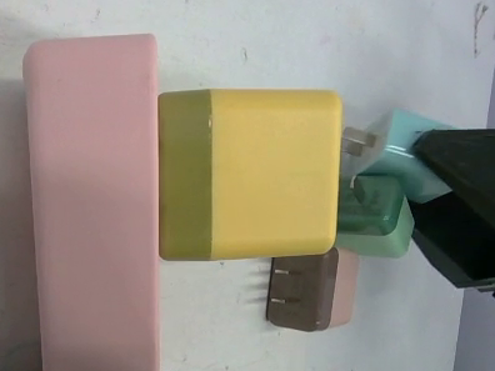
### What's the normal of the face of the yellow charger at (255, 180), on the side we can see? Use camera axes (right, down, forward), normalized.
(0.37, -0.05, -0.93)

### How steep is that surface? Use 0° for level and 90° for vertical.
36 deg.

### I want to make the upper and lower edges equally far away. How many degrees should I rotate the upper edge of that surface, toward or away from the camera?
Turn it toward the camera by 4 deg.

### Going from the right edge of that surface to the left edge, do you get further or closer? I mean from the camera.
Closer.

